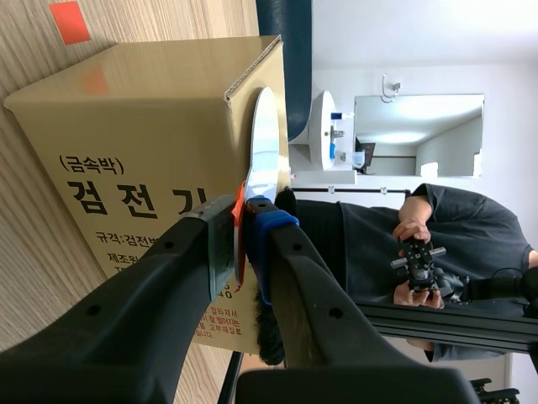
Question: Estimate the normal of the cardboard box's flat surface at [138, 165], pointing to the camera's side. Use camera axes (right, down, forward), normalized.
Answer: [-0.23, 0.60, -0.77]

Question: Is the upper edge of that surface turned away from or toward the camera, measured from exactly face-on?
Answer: Toward.

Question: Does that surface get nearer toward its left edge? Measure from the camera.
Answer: No.

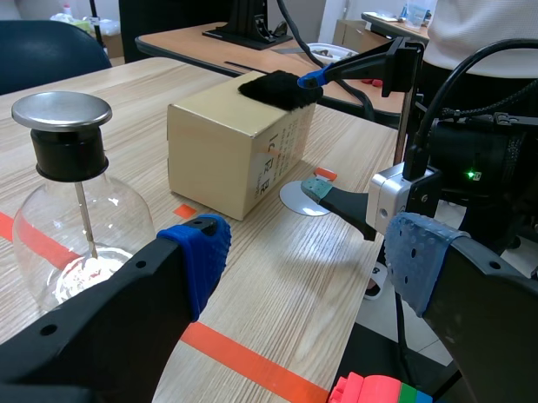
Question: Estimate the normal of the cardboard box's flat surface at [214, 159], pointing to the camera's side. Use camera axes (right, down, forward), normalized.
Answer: [-0.44, 0.47, -0.76]

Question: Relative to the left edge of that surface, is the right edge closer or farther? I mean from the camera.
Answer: Closer.

